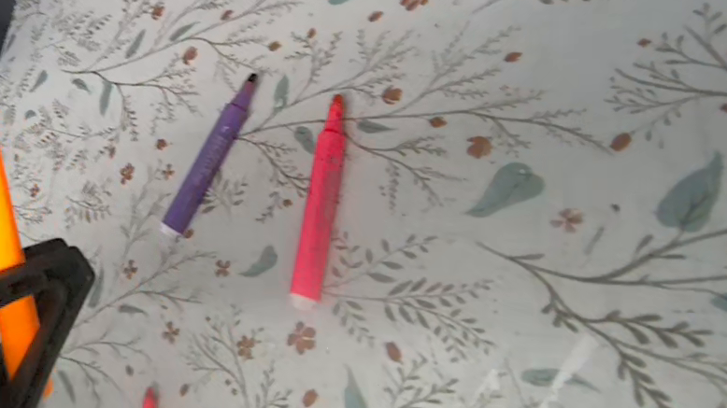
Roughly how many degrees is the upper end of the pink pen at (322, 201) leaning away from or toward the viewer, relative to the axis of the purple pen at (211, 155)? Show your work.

Ends: upper (340, 94); lower (303, 310)
Axis, lower to upper (right, down, forward): (0.17, -0.94, 0.29)
Other ends: upper (256, 75); lower (168, 233)
Other axis, lower to upper: (0.48, -0.87, 0.10)
Result: Away by 12 deg.

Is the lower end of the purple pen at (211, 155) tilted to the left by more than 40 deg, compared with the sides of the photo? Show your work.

Ends: lower (168, 233); upper (256, 75)
Result: Nope.

